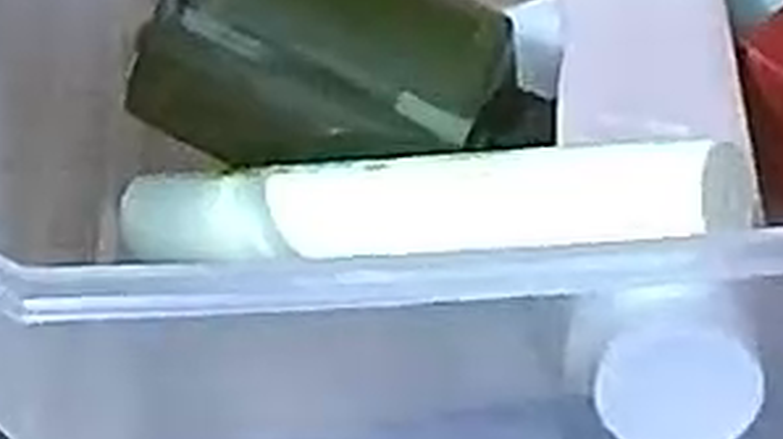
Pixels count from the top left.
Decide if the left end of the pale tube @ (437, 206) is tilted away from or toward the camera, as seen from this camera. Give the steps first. Ends: left (119, 223); right (755, 183)
Axis, right to left (right, down, forward): (-0.80, 0.05, 0.60)
Result: away from the camera
